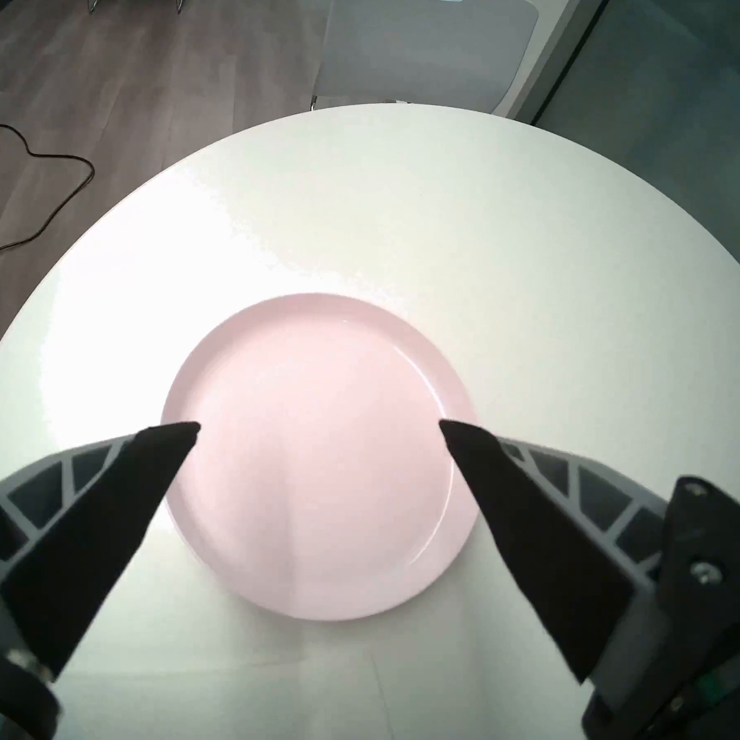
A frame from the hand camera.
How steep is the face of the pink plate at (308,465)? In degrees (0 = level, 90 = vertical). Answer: 0°.
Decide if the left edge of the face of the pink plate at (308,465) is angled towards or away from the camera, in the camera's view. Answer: Towards.
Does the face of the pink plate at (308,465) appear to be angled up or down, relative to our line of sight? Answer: Up.
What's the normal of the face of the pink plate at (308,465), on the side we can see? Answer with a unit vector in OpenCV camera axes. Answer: [0.27, -0.41, -0.87]
